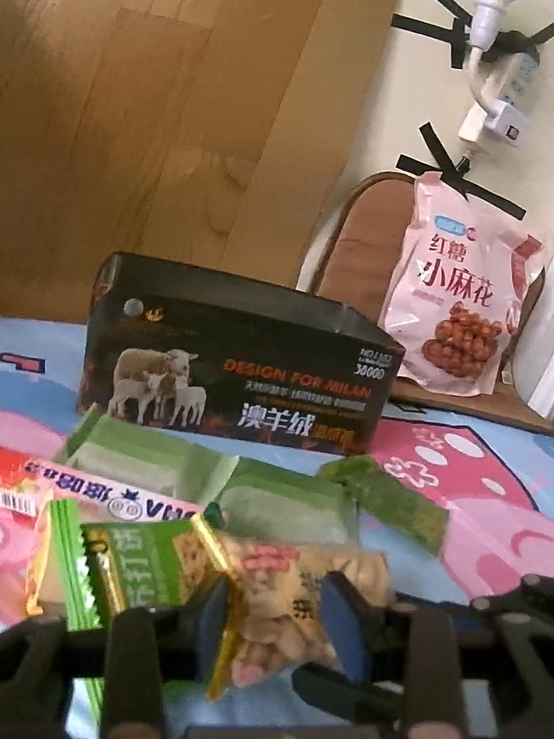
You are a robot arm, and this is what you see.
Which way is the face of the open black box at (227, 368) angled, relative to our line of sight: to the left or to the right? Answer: right
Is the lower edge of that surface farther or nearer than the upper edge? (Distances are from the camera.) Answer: farther
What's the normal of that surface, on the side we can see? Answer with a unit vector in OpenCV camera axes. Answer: [0.23, 0.35, -0.91]
